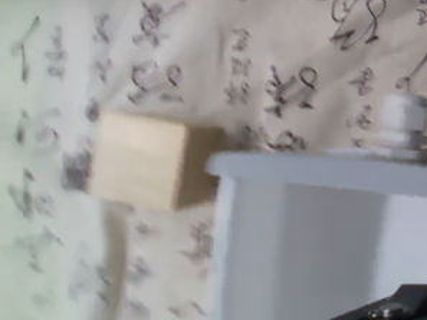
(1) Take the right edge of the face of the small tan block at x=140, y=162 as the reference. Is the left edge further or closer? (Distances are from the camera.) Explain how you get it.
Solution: Normal (right, down, forward): (-0.46, 0.04, -0.89)
Result: Further
